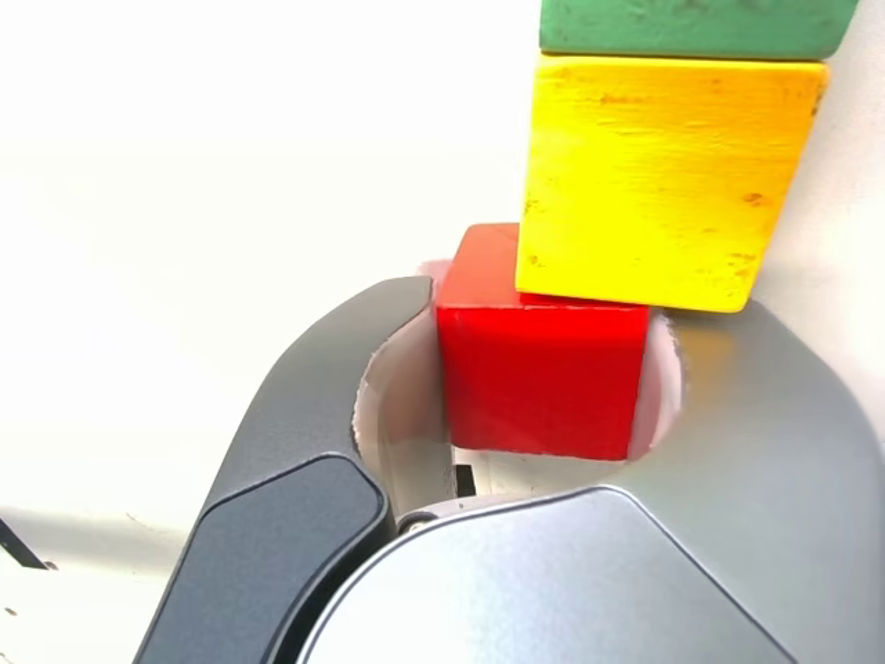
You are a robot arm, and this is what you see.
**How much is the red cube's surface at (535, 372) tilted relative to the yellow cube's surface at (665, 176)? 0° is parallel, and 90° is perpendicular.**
4 degrees

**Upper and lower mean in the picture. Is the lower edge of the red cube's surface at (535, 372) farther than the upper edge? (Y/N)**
Y

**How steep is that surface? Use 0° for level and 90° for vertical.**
5 degrees

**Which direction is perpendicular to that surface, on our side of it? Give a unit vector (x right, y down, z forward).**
(-0.18, 0.48, -0.86)

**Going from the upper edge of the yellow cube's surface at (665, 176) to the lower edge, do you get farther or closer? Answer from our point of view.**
farther

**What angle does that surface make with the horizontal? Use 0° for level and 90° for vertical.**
2 degrees

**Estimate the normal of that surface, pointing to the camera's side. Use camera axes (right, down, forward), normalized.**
(-0.22, 0.52, -0.82)

